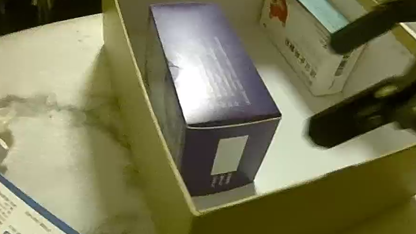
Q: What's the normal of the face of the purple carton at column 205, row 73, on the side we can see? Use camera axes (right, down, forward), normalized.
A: (0.12, -0.67, -0.73)
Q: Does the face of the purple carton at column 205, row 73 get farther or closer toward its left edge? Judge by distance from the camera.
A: closer
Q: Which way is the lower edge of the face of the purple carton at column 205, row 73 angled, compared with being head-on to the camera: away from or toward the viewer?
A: toward the viewer
